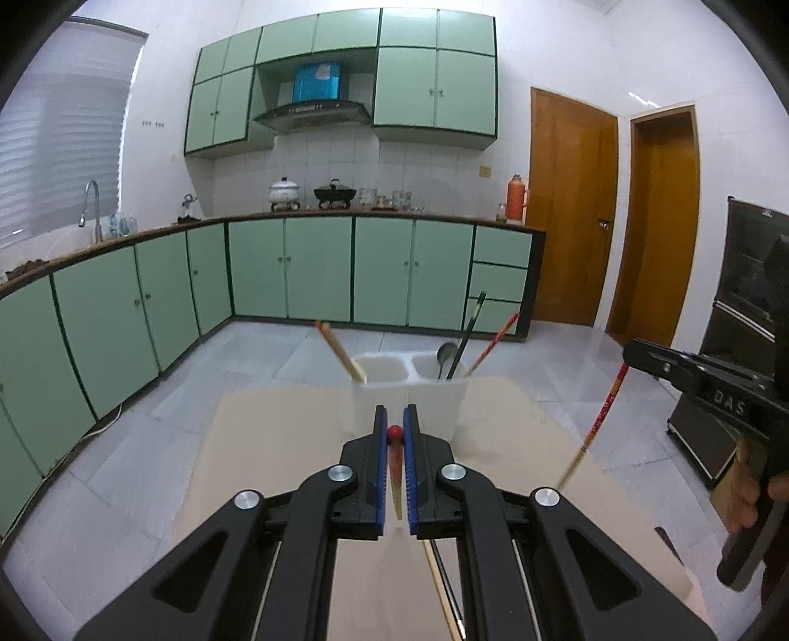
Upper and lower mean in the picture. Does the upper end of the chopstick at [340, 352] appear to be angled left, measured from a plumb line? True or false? true
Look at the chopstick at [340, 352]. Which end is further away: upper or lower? the lower end
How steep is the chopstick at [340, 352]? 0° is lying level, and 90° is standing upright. 59 degrees
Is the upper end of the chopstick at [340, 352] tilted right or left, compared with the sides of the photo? left
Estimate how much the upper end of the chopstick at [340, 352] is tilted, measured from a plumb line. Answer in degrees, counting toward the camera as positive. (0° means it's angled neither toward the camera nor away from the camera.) 20
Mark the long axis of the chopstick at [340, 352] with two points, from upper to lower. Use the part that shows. [317, 319] and [363, 384]
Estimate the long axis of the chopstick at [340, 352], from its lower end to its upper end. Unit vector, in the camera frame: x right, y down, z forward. x=-0.30, y=-0.67, z=-0.68
